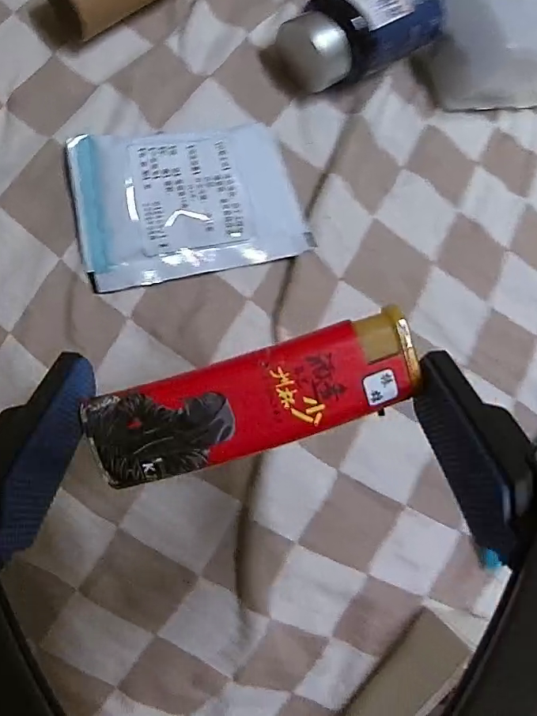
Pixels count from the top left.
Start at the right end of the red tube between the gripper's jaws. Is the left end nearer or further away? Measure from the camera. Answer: further away
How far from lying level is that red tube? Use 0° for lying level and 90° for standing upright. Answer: 18°
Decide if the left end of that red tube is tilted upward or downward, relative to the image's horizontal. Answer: downward
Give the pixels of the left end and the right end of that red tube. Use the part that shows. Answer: [90, 449] and [416, 347]
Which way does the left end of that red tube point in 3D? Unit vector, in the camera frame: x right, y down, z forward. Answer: x=-0.94, y=0.32, z=0.08
